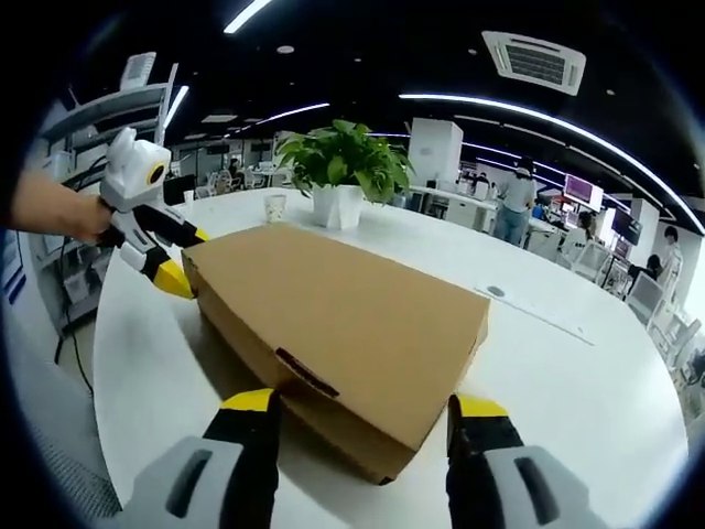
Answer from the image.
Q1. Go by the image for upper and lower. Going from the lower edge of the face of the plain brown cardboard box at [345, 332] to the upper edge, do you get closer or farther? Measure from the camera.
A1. farther

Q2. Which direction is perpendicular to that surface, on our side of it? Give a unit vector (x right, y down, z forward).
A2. [0.07, -0.90, -0.43]

